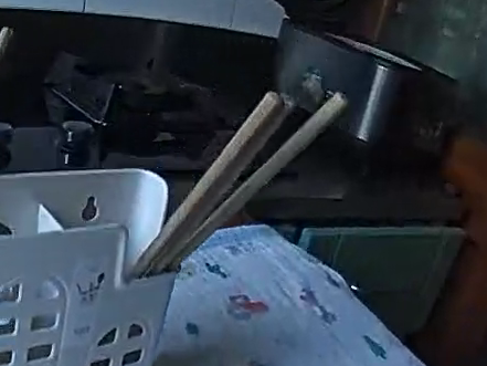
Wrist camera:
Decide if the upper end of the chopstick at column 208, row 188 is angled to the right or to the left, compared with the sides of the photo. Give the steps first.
Ends: upper column 282, row 98; lower column 134, row 279
Result: Right

